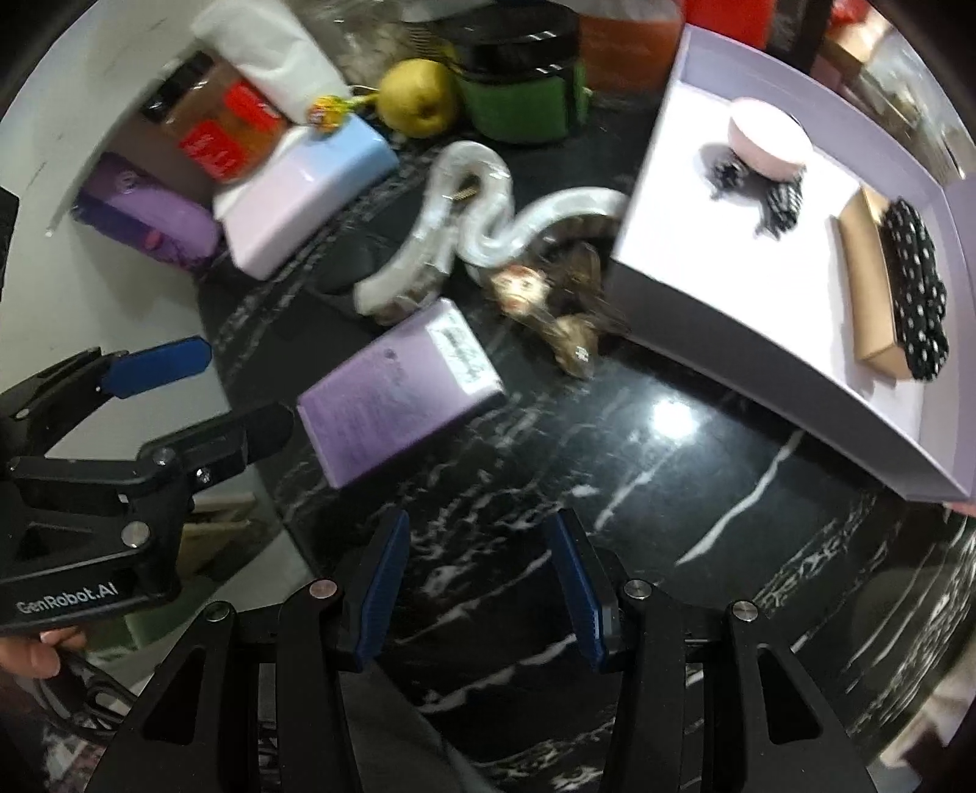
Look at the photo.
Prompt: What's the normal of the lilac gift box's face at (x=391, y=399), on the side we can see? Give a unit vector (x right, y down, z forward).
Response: x=-0.20, y=-0.16, z=-0.97

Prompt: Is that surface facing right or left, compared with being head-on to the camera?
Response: Left

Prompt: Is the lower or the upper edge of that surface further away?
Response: The upper edge

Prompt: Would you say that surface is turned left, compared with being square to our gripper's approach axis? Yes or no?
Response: Yes

